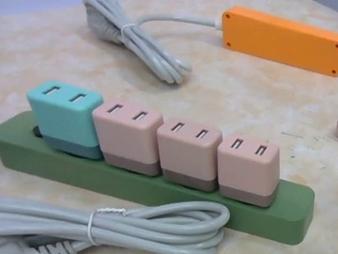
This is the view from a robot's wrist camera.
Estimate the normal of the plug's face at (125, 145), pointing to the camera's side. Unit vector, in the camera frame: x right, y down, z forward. (-0.50, 0.50, -0.71)
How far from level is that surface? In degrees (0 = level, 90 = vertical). 89 degrees
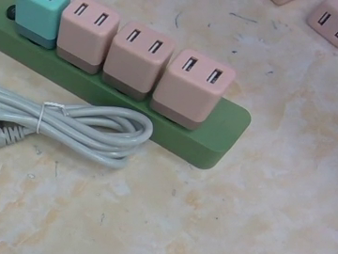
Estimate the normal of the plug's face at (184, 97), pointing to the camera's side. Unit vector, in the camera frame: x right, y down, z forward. (-0.46, 0.66, -0.60)
